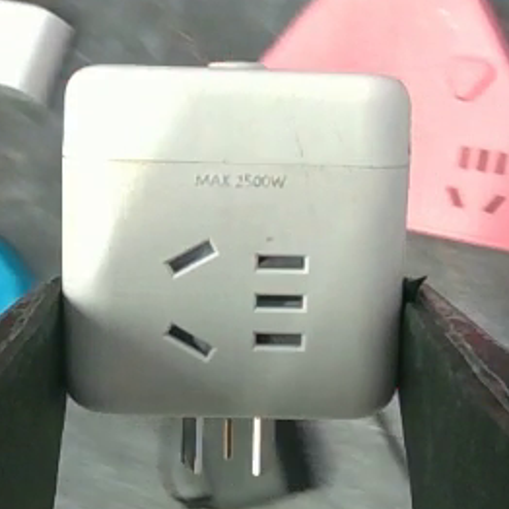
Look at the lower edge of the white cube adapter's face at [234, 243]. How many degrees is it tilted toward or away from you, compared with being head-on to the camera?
8 deg away from me
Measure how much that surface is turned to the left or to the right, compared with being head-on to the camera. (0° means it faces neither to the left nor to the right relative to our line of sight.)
0 deg
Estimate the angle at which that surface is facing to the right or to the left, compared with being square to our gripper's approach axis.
2 deg to the right
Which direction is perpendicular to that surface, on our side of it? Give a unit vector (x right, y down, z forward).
x=0.03, y=0.16, z=-0.99
